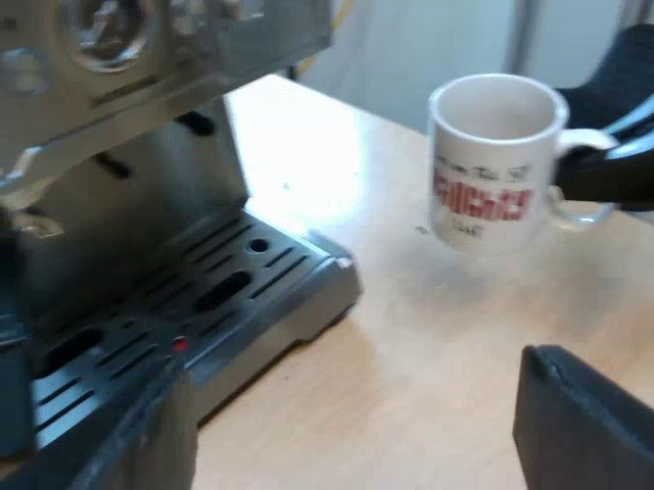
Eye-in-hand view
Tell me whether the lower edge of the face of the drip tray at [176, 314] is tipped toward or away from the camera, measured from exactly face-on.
Toward
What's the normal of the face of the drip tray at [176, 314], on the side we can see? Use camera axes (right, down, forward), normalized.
[0.01, -0.76, -0.64]
